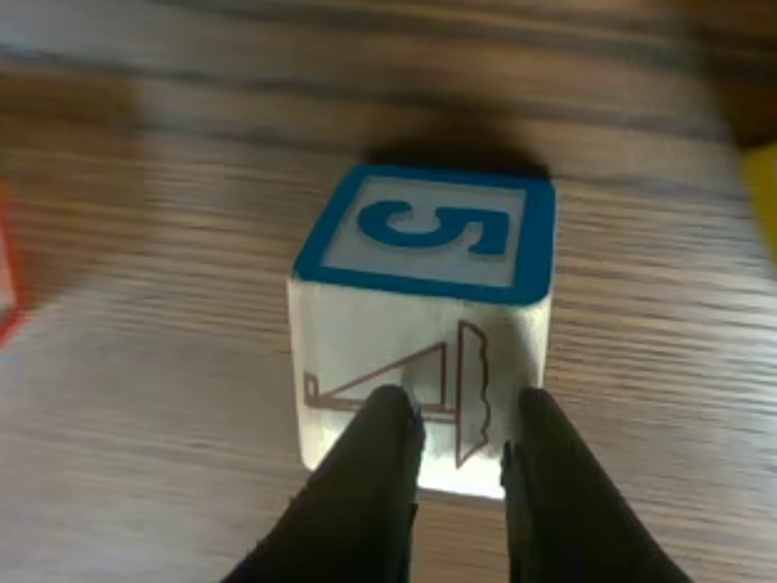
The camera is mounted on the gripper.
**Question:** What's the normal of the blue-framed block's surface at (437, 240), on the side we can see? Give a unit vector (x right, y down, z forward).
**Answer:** [-0.01, -0.78, -0.63]

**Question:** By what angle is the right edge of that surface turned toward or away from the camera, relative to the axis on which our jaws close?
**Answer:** away from the camera by 2°

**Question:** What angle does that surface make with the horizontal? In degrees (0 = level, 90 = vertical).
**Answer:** 87°

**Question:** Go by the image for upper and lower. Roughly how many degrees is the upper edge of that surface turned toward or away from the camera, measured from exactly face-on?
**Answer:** away from the camera by 54°

